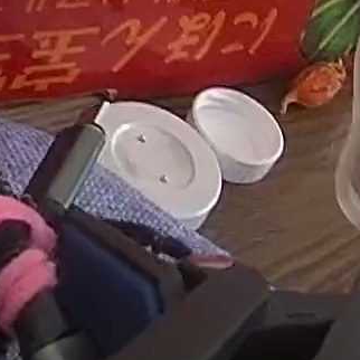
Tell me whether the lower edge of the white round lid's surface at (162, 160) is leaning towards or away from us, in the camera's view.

Towards

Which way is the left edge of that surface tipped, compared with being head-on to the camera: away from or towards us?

Towards

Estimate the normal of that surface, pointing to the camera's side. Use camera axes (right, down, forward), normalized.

x=0.41, y=-0.63, z=-0.66

